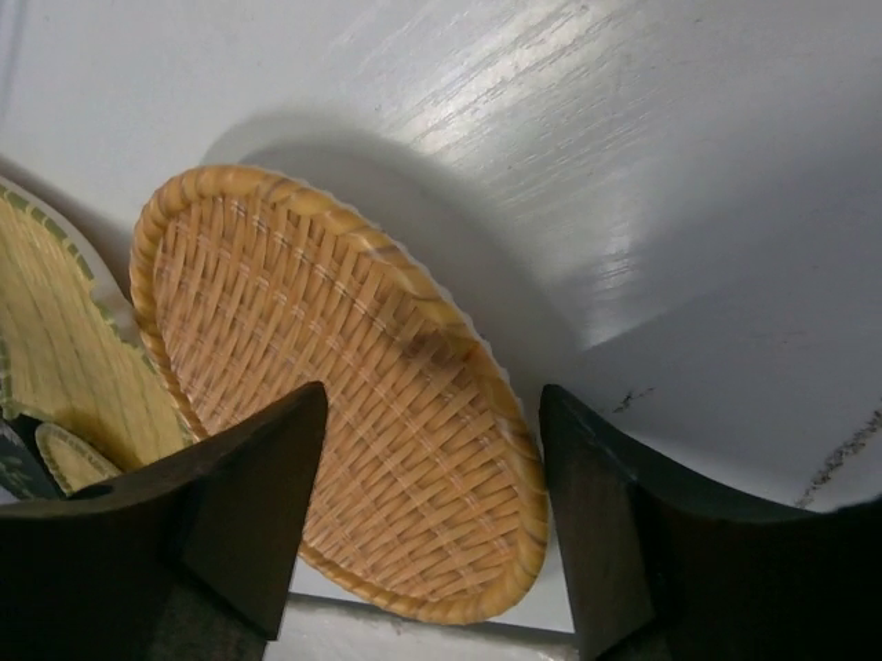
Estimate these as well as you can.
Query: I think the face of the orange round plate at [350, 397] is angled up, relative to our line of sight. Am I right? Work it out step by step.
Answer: Normal (right, down, forward): (-0.51, 0.49, -0.70)
Result: no
